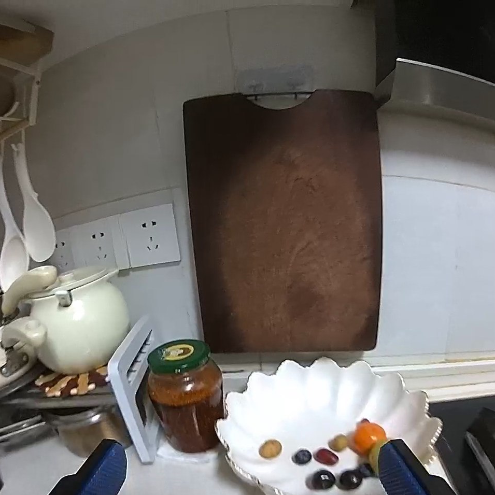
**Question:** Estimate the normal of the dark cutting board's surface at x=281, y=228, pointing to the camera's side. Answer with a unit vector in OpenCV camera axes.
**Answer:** x=-0.10, y=0.13, z=-0.99

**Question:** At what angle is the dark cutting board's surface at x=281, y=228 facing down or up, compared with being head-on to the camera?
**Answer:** Down by 4°

